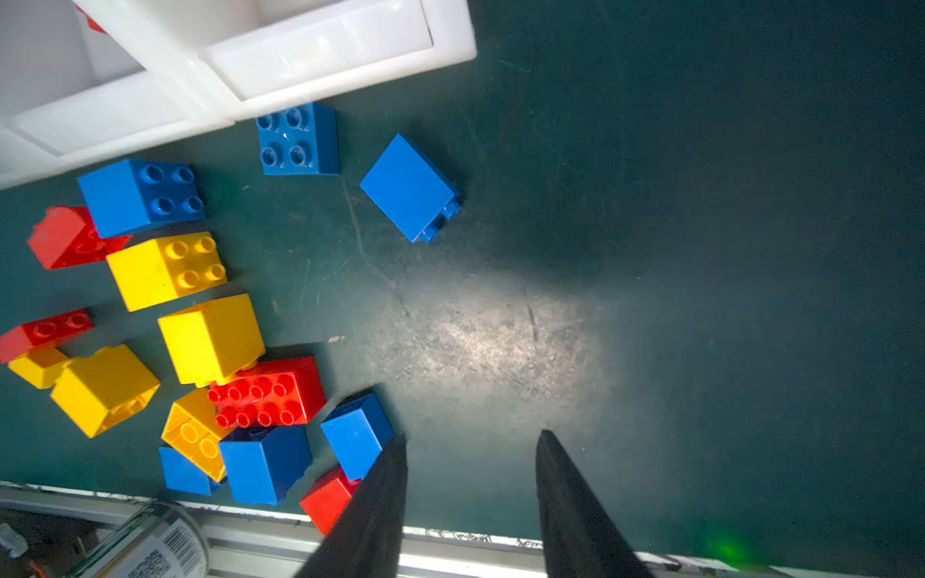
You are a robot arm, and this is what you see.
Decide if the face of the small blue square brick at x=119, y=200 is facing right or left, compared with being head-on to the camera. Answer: Left.
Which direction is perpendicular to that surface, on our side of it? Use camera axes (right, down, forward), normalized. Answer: [-0.20, 0.26, -0.95]
